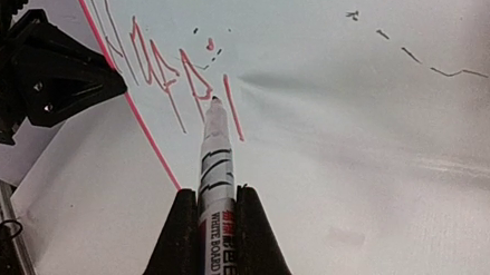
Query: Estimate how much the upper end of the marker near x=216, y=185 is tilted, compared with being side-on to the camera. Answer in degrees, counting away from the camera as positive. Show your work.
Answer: Ends: upper x=216, y=97; lower x=217, y=274
Axis, lower to upper (right, down, forward): (-0.07, -0.49, 0.87)
Result: 58
